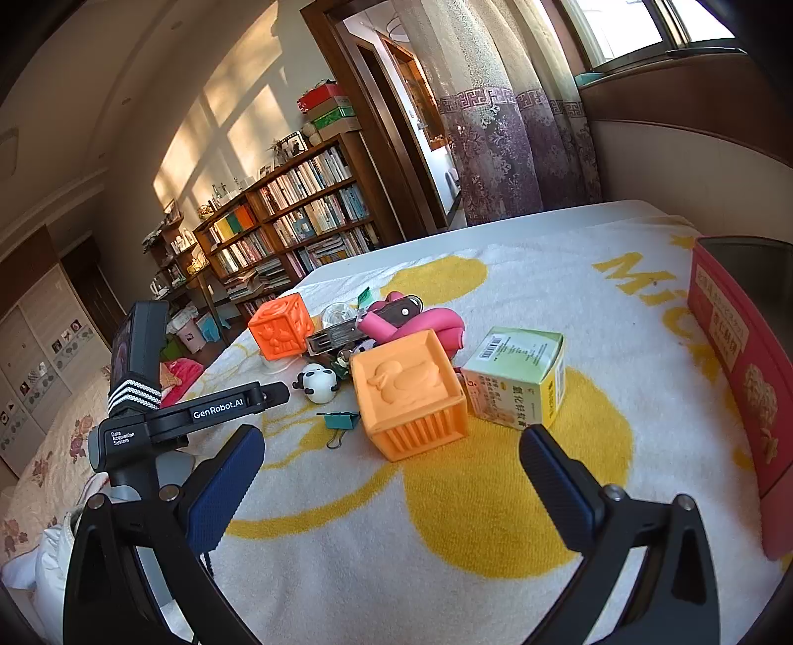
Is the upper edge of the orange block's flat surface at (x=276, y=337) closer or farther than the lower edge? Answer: closer
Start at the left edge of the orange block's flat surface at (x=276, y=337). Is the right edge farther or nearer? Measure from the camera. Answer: nearer
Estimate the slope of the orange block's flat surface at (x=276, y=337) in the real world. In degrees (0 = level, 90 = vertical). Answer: 89°
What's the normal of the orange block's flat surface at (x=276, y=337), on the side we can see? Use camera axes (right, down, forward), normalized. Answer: [-0.08, 0.49, -0.87]
